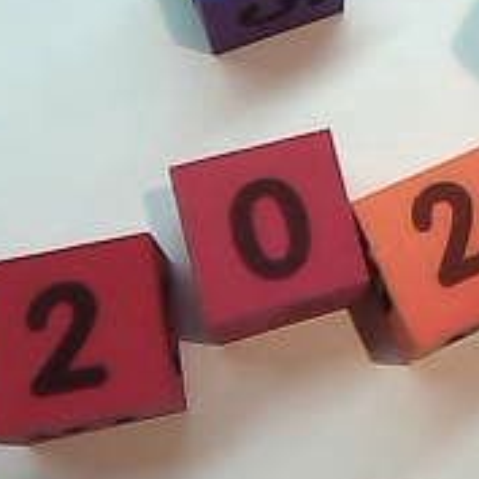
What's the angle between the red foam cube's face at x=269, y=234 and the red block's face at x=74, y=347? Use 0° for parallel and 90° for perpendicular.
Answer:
1°.
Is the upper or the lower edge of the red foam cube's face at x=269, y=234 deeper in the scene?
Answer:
Upper.
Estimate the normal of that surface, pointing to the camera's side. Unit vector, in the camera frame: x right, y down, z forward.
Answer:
x=-0.07, y=-0.18, z=-0.98
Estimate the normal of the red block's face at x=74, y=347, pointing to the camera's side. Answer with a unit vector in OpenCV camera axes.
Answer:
x=-0.05, y=-0.19, z=-0.98
